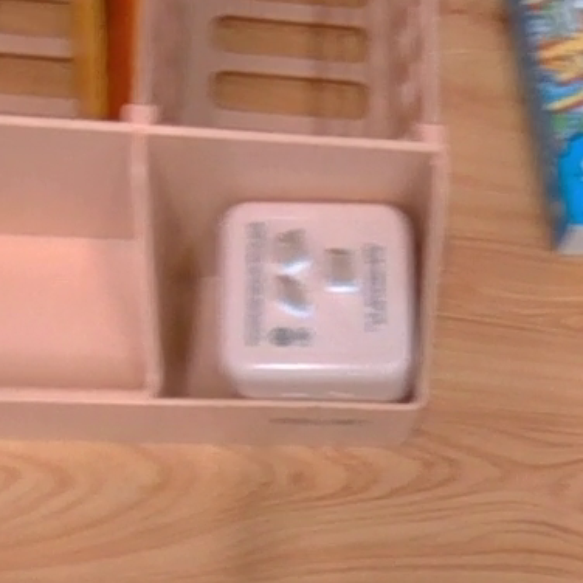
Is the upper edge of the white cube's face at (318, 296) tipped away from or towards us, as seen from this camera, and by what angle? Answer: away by 21°
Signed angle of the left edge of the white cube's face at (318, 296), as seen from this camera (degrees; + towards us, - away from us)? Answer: -2
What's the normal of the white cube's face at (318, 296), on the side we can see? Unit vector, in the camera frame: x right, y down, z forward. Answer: x=-0.05, y=-0.37, z=-0.93
